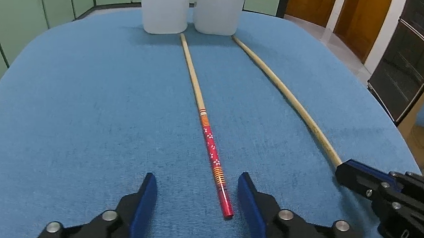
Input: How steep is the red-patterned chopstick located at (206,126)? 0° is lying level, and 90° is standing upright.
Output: 1 degree
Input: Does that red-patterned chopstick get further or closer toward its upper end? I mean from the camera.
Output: further
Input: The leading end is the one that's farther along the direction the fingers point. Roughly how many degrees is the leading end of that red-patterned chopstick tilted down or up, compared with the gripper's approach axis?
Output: 37 degrees up
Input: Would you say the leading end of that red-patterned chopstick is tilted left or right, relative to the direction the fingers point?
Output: left
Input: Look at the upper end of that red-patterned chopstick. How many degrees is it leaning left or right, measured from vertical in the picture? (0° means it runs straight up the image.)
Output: 14 degrees left
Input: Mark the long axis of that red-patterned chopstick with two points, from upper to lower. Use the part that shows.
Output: (181,33) and (228,218)
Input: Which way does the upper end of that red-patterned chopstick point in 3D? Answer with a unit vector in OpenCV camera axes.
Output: x=-0.22, y=-0.76, z=0.61
